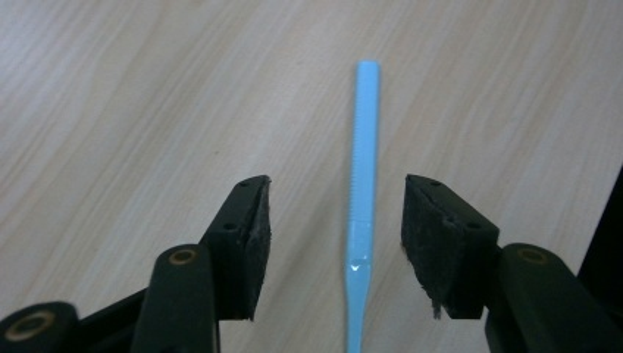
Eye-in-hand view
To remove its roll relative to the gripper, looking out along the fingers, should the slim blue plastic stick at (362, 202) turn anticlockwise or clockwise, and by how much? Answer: Turn it anticlockwise by 5°
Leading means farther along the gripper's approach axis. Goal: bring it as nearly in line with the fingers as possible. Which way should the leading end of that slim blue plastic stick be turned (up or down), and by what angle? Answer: Turn it down by 63°
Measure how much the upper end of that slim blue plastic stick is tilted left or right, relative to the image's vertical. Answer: Right by 3°
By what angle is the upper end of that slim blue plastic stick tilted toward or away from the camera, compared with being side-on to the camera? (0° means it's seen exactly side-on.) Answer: Away from the camera by 6°
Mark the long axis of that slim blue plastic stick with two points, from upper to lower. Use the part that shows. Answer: (369, 61) and (354, 352)
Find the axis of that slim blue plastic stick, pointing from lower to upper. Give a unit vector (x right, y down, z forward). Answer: (0.08, -0.98, 0.16)
